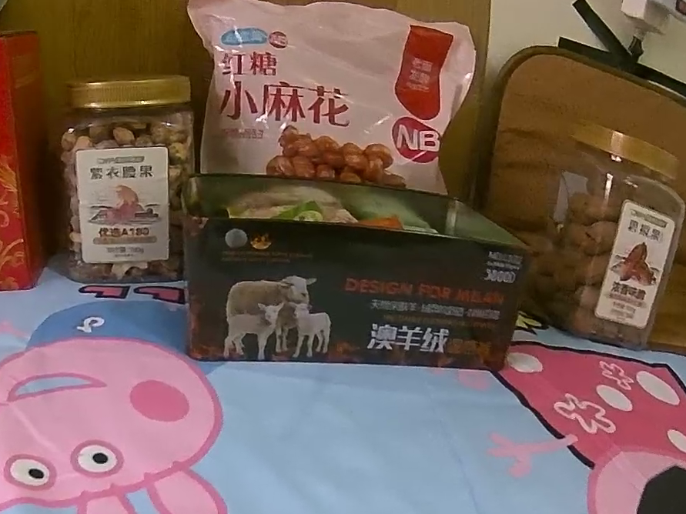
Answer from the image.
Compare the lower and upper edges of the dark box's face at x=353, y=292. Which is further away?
Lower.
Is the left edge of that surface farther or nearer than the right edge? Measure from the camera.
Nearer.
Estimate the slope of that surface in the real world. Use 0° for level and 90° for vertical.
86°.
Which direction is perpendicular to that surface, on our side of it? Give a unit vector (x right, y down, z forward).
(0.24, 0.31, -0.92)
